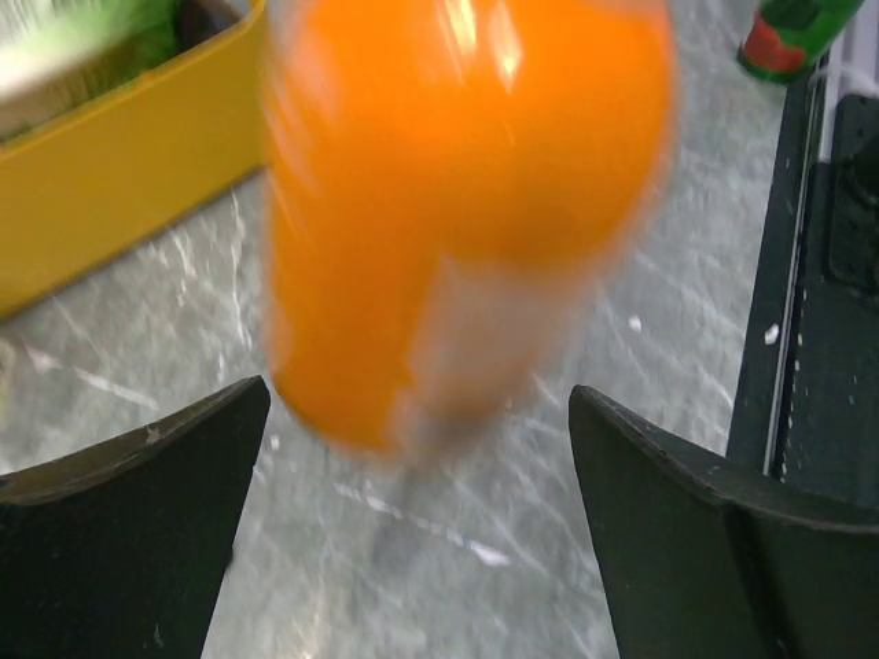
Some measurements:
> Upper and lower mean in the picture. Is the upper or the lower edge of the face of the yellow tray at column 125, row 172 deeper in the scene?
Lower.
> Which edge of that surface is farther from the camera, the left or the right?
Right.
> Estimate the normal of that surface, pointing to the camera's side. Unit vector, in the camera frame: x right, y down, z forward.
x=0.66, y=0.73, z=-0.18
